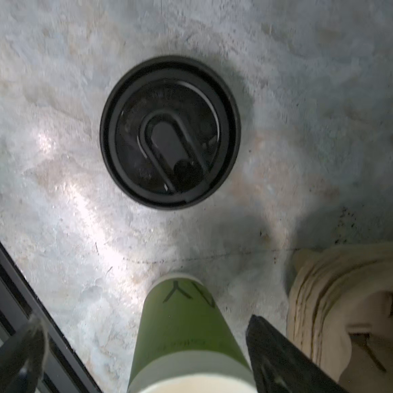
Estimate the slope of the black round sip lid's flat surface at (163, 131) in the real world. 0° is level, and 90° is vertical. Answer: 6 degrees
